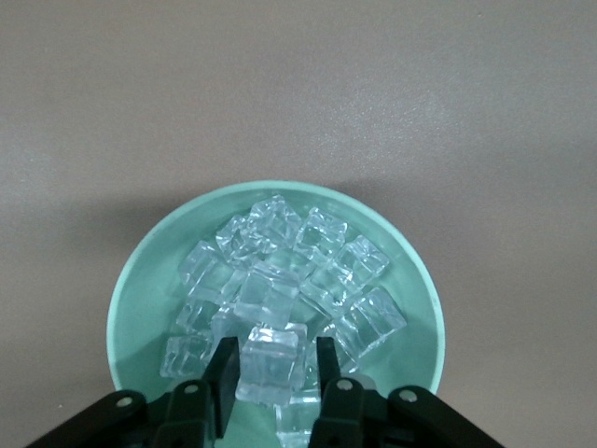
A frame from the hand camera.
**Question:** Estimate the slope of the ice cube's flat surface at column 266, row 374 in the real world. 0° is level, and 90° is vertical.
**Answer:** 11°.

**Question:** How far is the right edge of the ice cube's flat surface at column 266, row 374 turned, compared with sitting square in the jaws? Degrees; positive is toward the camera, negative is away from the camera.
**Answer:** 2

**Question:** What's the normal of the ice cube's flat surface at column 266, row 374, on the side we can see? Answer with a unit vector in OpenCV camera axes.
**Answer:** (-0.04, -0.06, -1.00)

